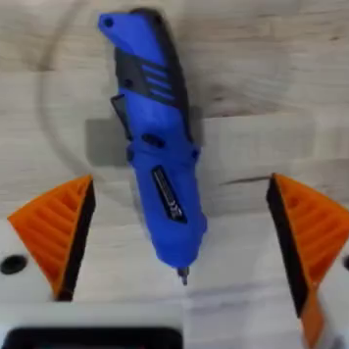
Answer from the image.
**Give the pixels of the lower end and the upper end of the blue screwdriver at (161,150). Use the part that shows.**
(185,284) and (135,8)

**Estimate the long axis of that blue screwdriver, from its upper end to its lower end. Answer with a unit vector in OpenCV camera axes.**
(0.17, 0.95, 0.28)

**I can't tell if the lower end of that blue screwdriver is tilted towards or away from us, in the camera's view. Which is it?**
away

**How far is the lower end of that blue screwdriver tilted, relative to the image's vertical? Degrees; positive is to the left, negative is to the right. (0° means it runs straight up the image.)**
-10

